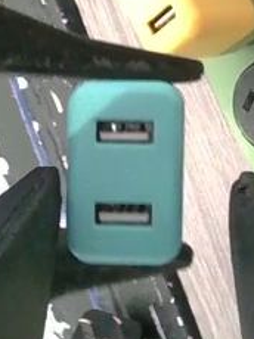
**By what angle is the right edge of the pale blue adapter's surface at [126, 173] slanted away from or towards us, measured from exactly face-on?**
towards by 5°

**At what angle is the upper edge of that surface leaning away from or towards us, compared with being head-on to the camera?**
towards by 7°

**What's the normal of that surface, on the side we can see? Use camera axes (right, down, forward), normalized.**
x=-0.08, y=0.12, z=-0.99

